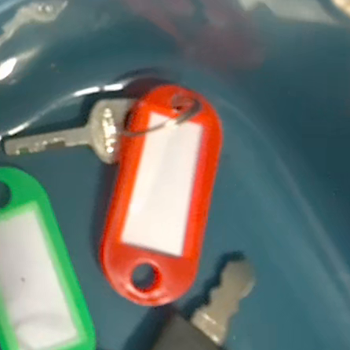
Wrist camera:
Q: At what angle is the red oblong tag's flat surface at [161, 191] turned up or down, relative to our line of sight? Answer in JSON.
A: {"direction": "down", "degrees": 4}
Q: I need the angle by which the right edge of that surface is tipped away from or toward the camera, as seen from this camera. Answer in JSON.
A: {"direction": "away", "degrees": 18}
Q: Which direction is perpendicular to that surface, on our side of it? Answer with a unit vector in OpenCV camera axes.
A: (0.33, 0.03, -0.94)
